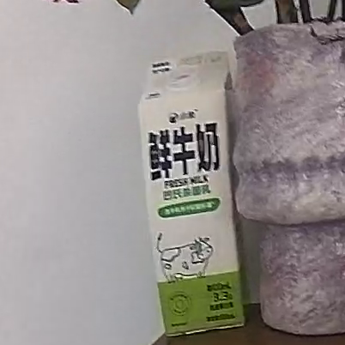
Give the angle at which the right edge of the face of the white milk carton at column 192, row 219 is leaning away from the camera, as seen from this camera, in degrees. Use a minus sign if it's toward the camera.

-10

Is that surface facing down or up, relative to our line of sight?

down

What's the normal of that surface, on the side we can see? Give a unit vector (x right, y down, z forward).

[-0.21, 0.09, -0.97]

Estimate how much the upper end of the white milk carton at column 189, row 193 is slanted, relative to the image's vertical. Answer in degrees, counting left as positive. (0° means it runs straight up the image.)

5

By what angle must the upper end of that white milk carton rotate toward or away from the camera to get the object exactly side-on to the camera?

turn it away from the camera by 6°

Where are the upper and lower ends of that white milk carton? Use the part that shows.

column 182, row 55 and column 206, row 331

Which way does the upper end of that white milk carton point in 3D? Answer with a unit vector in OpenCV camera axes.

[-0.13, -0.99, -0.06]

